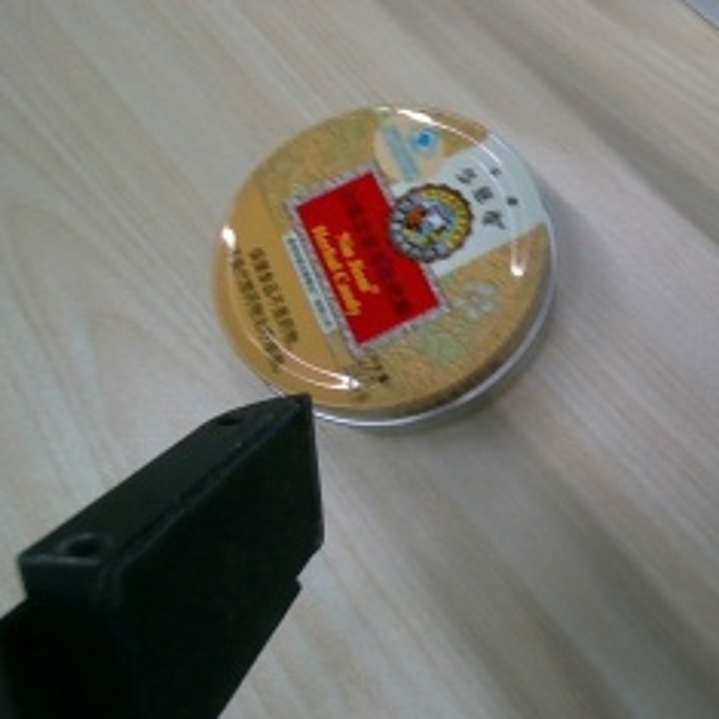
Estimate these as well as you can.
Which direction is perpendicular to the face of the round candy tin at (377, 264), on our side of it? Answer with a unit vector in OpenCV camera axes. x=-0.33, y=-0.31, z=-0.89
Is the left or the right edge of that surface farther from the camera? Left
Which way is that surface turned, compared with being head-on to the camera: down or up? Up
